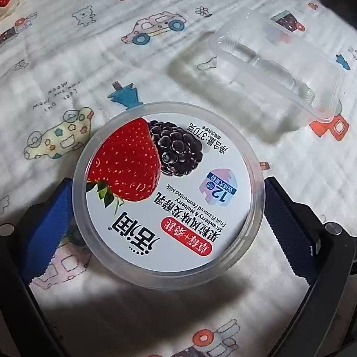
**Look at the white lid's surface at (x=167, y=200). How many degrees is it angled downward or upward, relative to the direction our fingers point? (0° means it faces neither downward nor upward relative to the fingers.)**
Up by 44 degrees.

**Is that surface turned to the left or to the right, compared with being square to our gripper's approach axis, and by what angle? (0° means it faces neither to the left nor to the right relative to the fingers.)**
Right by 3 degrees.

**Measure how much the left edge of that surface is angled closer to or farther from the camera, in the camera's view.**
Closer by 3 degrees.

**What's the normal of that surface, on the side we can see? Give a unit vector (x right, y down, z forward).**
[0.09, -0.23, -0.97]

